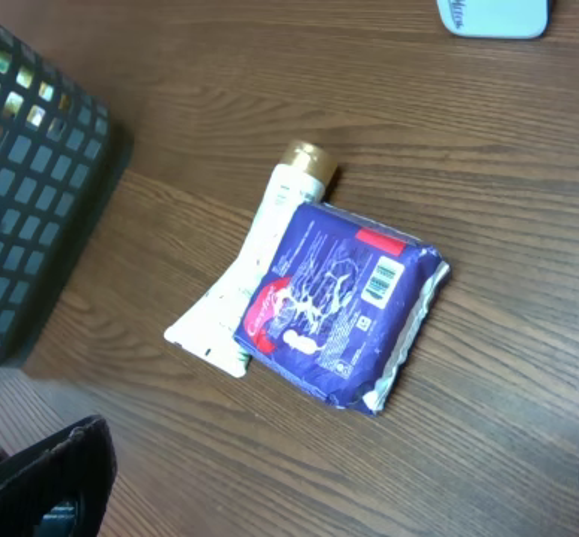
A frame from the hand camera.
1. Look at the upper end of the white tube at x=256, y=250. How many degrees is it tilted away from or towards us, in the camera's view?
8 degrees towards us
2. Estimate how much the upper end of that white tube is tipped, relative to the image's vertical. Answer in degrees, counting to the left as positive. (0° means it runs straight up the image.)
-31
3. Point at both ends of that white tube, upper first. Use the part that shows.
x=317, y=148 and x=193, y=355
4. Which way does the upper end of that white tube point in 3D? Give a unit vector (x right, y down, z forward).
x=0.51, y=-0.85, z=-0.12
